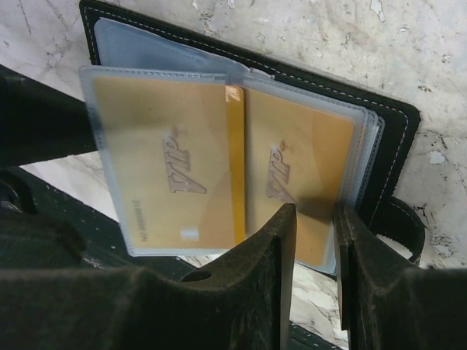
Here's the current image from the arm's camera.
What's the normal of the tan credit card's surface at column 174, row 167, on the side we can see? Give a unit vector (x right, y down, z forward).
x=-0.07, y=0.54, z=-0.84
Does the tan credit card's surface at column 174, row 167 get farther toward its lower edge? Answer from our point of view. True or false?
True.
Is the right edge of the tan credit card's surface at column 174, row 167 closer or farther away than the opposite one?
Closer.
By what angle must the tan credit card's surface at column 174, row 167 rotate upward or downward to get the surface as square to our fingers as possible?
Turn it 18 degrees down.
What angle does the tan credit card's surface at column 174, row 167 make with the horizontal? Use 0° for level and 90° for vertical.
31 degrees.
